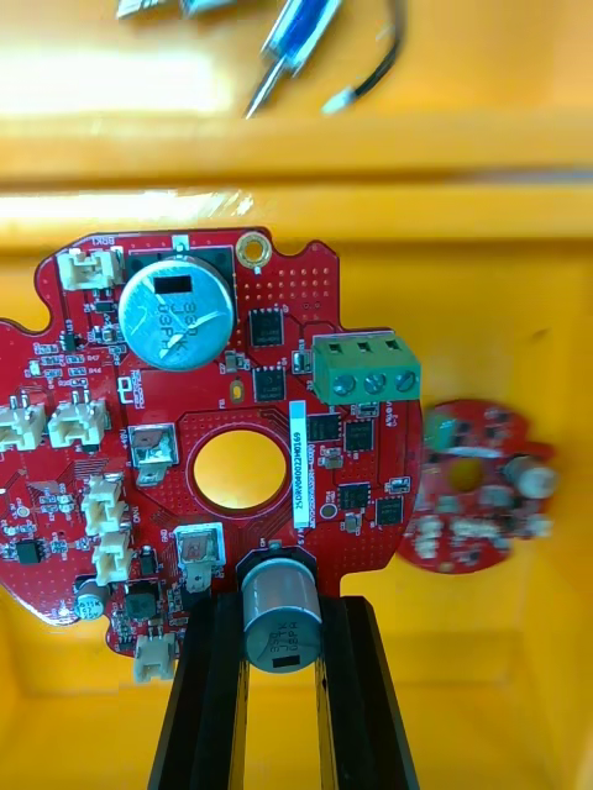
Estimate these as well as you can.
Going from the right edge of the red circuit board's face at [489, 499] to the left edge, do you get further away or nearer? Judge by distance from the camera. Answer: Nearer.
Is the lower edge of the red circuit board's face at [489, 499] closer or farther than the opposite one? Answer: Farther.
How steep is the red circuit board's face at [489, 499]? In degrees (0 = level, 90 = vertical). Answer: 11 deg.
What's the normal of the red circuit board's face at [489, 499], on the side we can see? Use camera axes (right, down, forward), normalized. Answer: (0.08, 0.19, -0.98)
